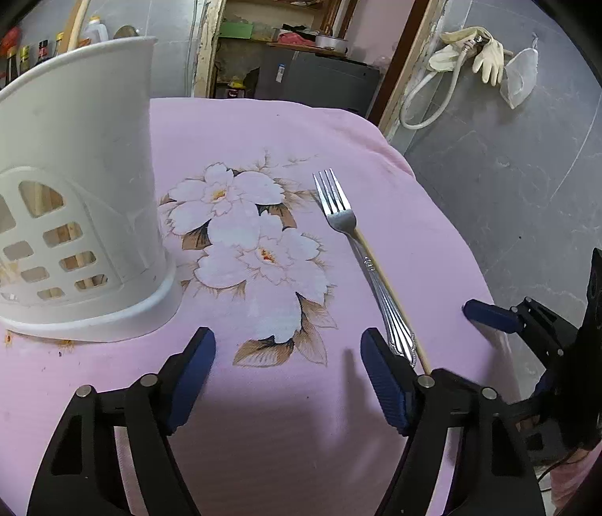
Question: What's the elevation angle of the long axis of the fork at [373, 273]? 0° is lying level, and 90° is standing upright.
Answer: 0 degrees

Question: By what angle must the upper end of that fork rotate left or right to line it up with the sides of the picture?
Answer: turn it 26 degrees right

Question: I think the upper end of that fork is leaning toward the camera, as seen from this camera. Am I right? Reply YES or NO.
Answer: NO

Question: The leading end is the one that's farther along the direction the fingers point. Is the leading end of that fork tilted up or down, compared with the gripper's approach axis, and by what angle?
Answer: 42 degrees up

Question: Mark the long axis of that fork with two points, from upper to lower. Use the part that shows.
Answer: [316, 172] and [418, 378]

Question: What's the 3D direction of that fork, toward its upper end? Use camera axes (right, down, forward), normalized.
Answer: [-0.29, -0.79, 0.53]

